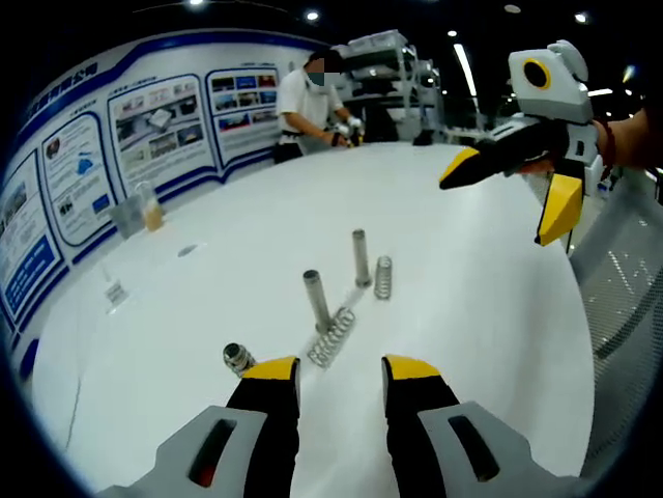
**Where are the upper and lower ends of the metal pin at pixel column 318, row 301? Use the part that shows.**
column 309, row 269 and column 326, row 332

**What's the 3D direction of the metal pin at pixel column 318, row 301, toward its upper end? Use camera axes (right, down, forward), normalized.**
[-0.15, -0.85, -0.50]

